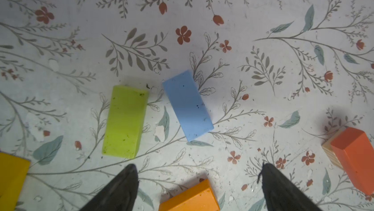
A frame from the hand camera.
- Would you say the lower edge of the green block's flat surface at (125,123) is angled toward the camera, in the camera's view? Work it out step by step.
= Normal (right, down, forward): x=0.02, y=0.19, z=-0.98
Result: nope
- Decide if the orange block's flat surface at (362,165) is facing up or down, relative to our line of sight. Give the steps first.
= Normal (right, down, forward): x=0.00, y=0.18, z=-0.98
Result: down
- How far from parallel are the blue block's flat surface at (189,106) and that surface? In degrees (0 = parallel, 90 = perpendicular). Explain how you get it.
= Normal (right, down, forward): x=-0.01, y=0.20, z=-0.98
Other normal: x=0.00, y=0.18, z=-0.98
Result: 1 deg
